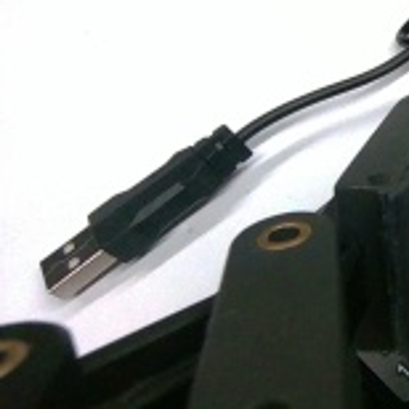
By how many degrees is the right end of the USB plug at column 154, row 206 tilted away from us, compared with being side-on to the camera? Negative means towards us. -6
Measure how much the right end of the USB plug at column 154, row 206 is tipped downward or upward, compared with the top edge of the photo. Up by 38 degrees
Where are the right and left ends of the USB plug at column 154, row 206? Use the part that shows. column 239, row 138 and column 49, row 287
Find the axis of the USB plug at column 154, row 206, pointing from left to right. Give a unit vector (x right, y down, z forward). x=0.73, y=-0.68, z=-0.06
